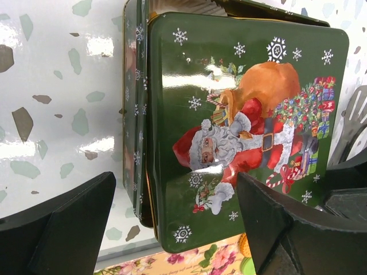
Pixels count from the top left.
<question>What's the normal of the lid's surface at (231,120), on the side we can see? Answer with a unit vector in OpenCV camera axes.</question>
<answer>[0.36, 0.24, -0.90]</answer>
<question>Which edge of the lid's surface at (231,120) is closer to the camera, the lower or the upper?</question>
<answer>Upper</answer>
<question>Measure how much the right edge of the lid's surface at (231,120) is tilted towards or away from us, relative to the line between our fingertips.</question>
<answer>Away by 21°</answer>
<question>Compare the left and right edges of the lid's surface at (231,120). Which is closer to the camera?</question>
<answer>Left</answer>
